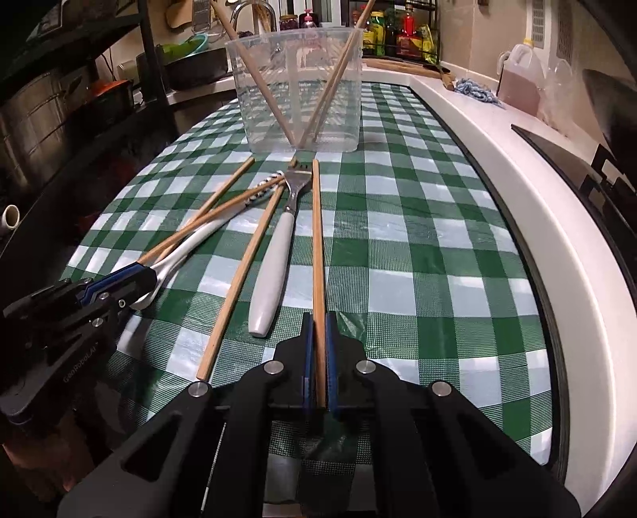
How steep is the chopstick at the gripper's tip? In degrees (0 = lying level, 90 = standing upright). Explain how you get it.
Ends: upper (x=315, y=159); lower (x=322, y=407)
Axis, lower to upper (right, down, forward): x=-0.02, y=-0.72, z=0.69
Up: x=-0.04, y=-0.63, z=-0.78
Result: 5°
